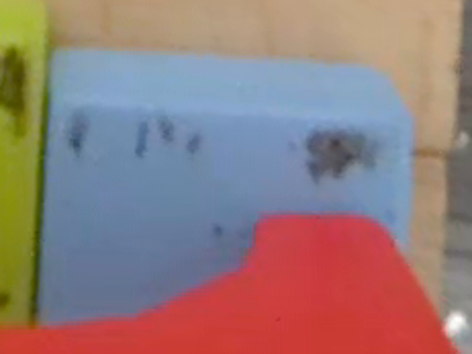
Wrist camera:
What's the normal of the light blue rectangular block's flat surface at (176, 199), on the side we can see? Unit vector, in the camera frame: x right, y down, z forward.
[0.14, 0.29, -0.95]
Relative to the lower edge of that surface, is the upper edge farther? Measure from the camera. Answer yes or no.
No
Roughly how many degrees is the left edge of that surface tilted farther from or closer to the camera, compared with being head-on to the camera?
6° closer to the camera
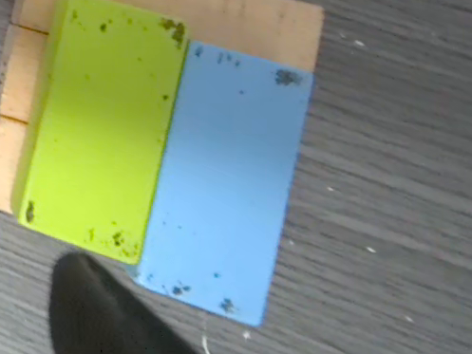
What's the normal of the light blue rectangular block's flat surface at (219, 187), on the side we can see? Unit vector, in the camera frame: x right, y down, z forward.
[0.39, 0.22, -0.90]
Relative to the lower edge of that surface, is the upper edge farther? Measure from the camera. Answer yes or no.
No
